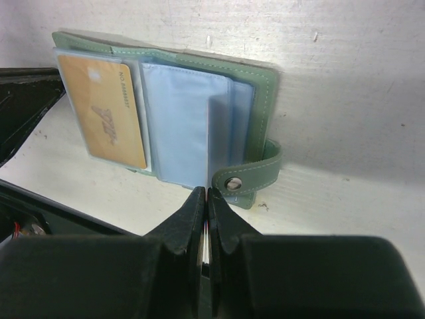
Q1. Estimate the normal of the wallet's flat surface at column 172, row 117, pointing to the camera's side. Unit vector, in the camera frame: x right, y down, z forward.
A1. [-0.35, 0.58, -0.74]

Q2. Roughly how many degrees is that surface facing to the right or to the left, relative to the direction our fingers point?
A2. 21 deg to the left.

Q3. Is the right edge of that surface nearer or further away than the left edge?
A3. Nearer.

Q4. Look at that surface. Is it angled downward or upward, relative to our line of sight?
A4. Downward.

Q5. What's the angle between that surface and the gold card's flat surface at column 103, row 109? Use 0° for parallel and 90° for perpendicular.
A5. 1 deg.

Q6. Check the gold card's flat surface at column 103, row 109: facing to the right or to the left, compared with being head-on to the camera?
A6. To the left.

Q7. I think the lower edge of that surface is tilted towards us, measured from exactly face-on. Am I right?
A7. No.

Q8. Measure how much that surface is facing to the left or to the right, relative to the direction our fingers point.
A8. 22 deg to the left.

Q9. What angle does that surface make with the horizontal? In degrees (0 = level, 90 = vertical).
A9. 4 deg.

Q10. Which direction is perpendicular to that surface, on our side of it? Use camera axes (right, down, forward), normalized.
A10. [-0.36, 0.58, -0.73]

